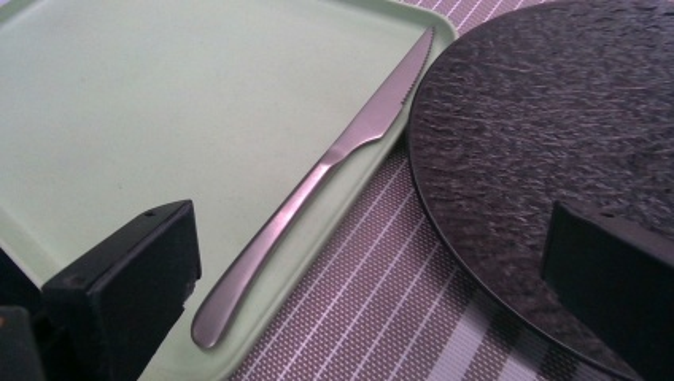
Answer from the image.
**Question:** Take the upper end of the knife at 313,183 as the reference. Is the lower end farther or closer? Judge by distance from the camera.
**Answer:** Closer

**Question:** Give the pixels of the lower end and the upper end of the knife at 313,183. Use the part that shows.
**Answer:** 184,335 and 439,37

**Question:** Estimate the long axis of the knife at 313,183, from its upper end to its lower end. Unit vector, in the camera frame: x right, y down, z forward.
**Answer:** (-0.60, 0.73, -0.32)

